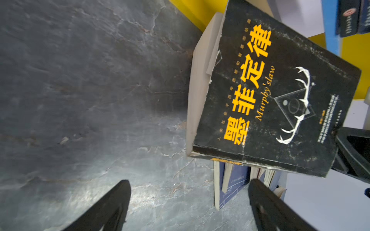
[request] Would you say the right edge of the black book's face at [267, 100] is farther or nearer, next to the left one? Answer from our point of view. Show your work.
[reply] Normal (right, down, forward): (0.27, 0.09, -0.96)
Result: farther
